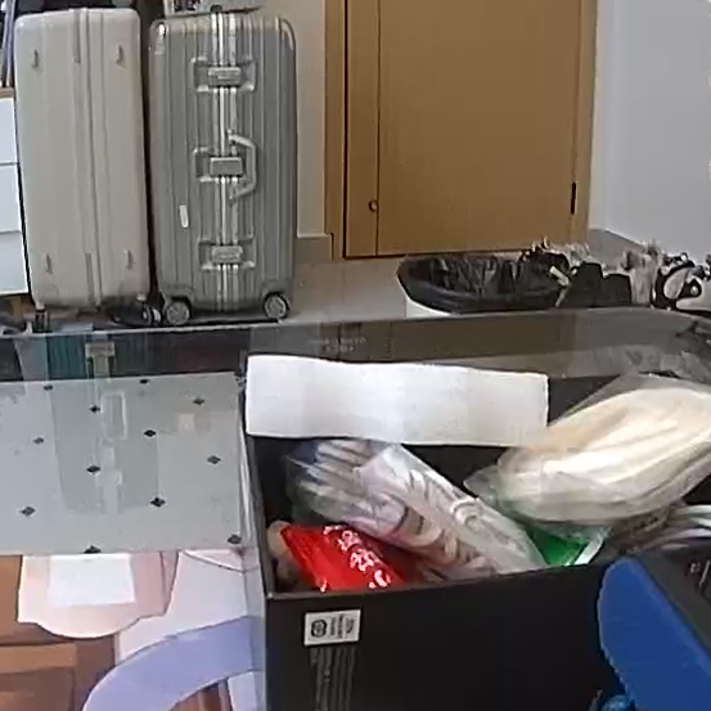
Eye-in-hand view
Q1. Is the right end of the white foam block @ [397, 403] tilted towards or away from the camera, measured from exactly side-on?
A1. away

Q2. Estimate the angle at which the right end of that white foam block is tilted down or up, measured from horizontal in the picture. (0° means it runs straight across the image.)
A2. 3 deg down

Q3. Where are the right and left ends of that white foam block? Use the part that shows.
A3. [548, 410] and [245, 395]

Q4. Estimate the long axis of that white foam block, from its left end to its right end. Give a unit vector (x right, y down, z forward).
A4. [0.98, 0.06, 0.20]

